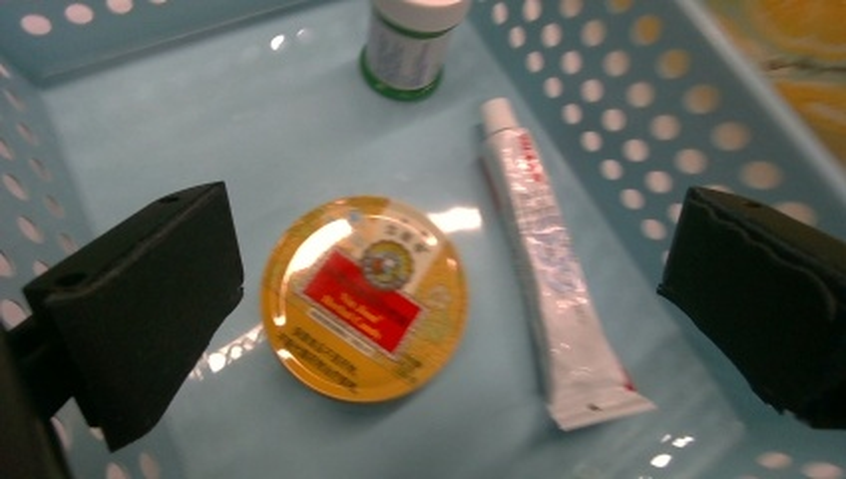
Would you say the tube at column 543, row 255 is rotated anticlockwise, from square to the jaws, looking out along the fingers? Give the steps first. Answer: Ends: upper column 489, row 101; lower column 601, row 423
Axis, lower to upper (right, down, forward): (-0.26, -0.93, 0.24)
Fingers: (0.00, -0.30, 0.95)
Result: yes
